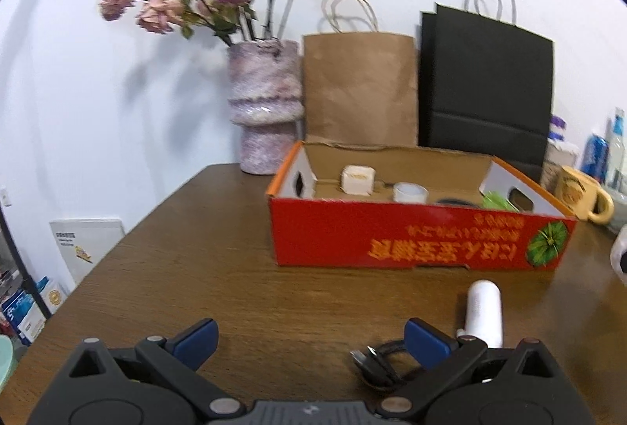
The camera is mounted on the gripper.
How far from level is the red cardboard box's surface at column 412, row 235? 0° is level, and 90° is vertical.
88 degrees.
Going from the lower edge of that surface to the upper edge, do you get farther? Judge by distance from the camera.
Nope.
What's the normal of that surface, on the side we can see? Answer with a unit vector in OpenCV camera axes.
[-0.07, 0.48, -0.87]
